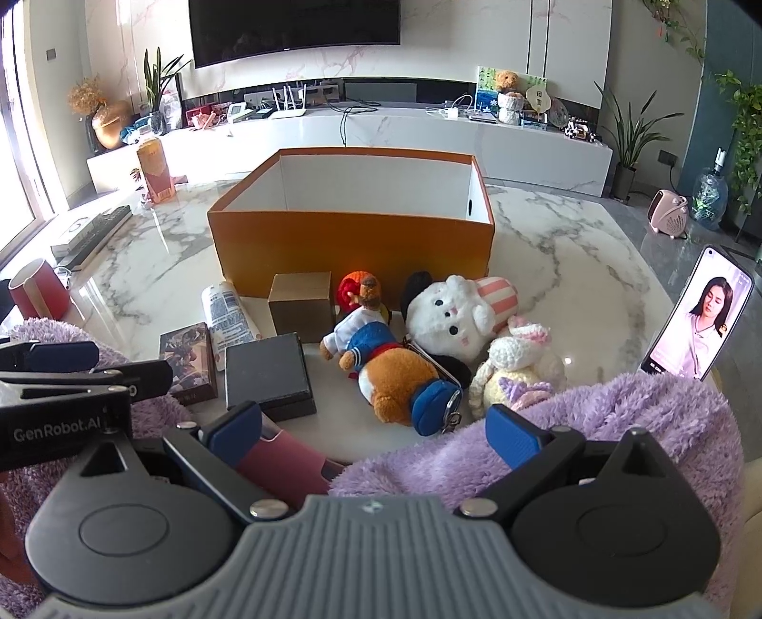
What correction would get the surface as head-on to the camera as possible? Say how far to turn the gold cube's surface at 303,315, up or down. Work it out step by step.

Normal (right, down, forward): x=0.01, y=0.62, z=-0.79
Result: Turn it 40° up

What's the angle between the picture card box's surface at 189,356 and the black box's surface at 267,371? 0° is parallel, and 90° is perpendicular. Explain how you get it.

Normal (right, down, forward): x=-0.01, y=-0.74, z=-0.68
Other normal: x=-0.08, y=-0.72, z=-0.69
Result: 4°

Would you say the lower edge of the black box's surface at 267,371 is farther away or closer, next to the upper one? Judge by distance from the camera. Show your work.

Normal (right, down, forward): x=-0.08, y=-0.72, z=-0.69
Result: Closer

